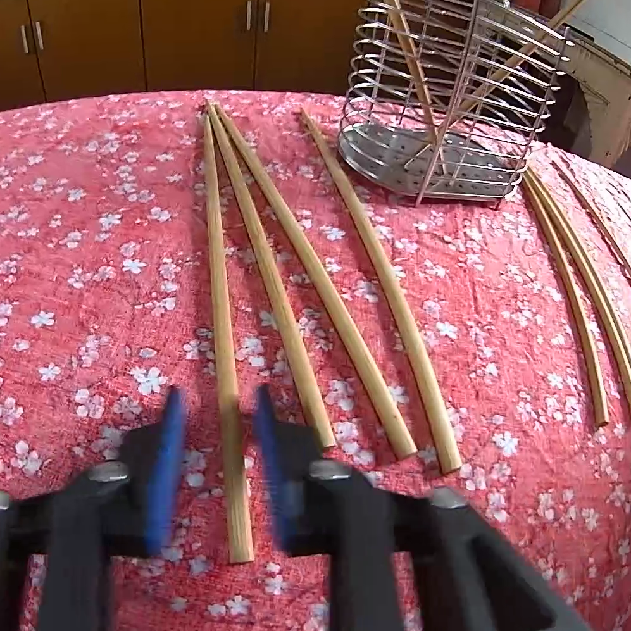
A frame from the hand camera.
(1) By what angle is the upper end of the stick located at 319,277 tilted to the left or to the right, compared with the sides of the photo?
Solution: left by 29°
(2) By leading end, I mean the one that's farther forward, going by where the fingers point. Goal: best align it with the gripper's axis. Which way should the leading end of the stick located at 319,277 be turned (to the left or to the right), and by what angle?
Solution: turn it right by 17°
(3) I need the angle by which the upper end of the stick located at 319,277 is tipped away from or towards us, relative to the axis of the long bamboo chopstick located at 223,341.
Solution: towards by 4°
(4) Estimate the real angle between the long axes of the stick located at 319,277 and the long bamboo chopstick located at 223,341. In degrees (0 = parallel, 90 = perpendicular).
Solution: 11°
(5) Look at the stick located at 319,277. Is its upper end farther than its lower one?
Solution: yep
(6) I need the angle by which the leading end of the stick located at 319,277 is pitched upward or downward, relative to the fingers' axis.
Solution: up by 36°
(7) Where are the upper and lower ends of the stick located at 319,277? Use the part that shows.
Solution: 215,105 and 407,456
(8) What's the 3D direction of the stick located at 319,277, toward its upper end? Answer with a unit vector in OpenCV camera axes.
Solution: x=-0.38, y=-0.78, z=0.50
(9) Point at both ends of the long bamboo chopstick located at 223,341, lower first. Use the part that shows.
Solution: 240,563 and 206,117
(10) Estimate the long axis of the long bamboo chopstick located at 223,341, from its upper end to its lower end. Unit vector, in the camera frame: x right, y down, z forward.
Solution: x=0.20, y=0.81, z=-0.55
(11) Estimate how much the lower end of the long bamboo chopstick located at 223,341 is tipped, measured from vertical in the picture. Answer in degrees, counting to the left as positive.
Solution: -4
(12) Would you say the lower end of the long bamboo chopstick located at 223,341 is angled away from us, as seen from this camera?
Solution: nope
